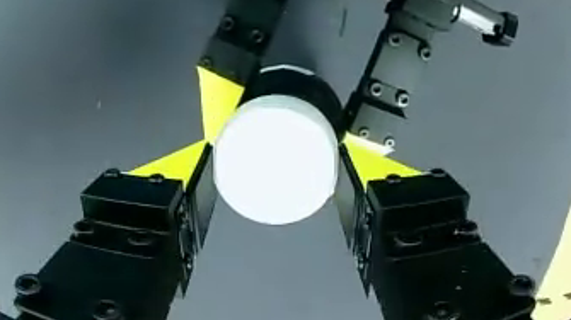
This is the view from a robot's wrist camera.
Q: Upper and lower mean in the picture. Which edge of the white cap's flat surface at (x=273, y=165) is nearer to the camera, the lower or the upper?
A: Upper.
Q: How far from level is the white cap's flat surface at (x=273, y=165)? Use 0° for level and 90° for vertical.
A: 4°.
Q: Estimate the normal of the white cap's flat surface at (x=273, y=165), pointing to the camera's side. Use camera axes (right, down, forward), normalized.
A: x=0.02, y=0.24, z=-0.97
